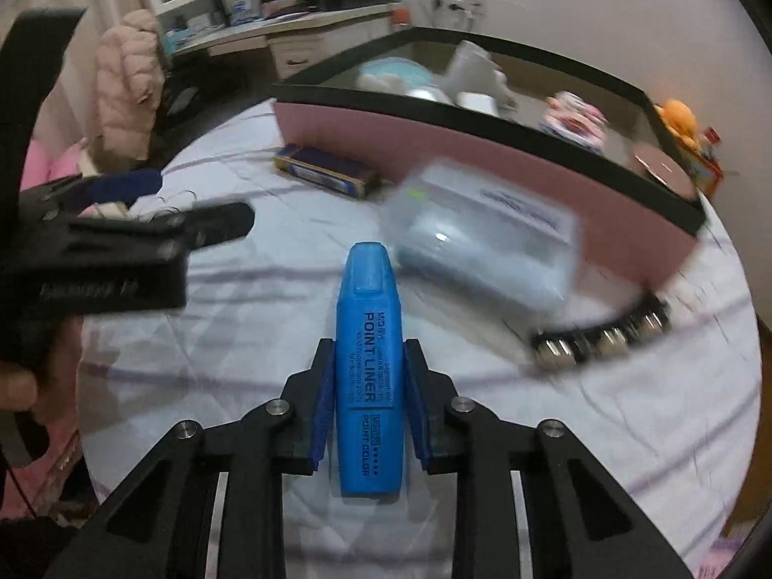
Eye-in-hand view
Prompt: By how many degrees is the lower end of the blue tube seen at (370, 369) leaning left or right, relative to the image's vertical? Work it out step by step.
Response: Ends: lower (373, 494); upper (367, 242)
Result: 1° right

